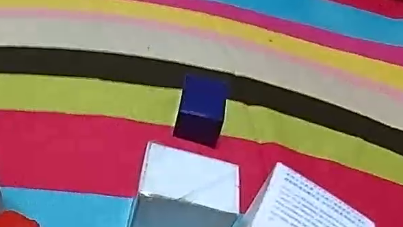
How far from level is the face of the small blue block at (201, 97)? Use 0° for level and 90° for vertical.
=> 7°
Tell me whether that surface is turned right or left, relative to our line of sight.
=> Right
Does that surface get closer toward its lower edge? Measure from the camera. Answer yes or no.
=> Yes
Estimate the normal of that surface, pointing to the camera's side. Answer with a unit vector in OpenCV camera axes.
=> x=0.20, y=-0.74, z=-0.64
